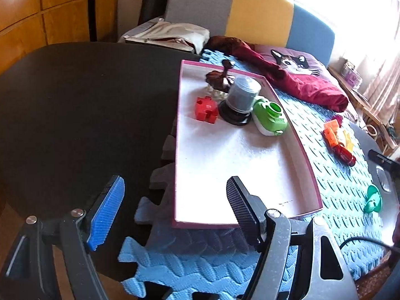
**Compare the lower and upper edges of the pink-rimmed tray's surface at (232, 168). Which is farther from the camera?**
Upper.

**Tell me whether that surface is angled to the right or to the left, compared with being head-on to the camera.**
Right.

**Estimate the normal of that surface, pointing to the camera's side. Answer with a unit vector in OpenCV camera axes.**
[0.23, -0.58, -0.78]

